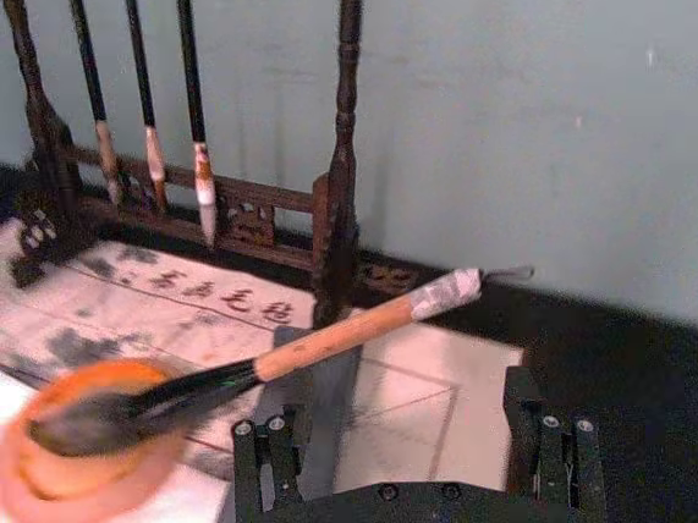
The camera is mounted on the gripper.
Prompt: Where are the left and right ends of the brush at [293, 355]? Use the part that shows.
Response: [34, 459] and [494, 274]

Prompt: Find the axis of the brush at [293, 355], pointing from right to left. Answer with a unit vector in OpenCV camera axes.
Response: x=-0.90, y=0.38, z=0.23

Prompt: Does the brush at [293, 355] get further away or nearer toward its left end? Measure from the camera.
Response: Further away.

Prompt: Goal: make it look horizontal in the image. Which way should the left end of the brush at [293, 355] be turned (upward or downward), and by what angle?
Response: Turn it 22 deg up.

